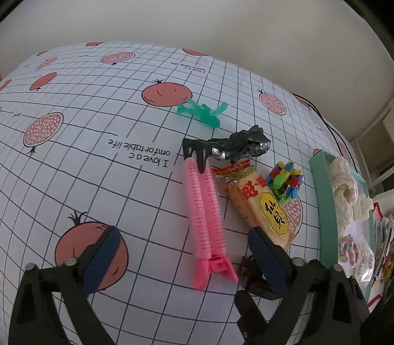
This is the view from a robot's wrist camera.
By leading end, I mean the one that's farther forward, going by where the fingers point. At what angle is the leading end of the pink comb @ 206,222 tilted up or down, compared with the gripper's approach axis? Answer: 52° up
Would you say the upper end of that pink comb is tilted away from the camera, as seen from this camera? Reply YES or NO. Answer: YES
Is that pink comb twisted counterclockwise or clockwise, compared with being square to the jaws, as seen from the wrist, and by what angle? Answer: 8° counterclockwise
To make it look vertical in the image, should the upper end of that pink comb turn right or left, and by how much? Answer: turn it 8° right
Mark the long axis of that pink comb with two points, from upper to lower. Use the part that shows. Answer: 195,156 and 214,288
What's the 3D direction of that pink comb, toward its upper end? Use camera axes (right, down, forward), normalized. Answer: x=-0.15, y=-0.89, z=0.43
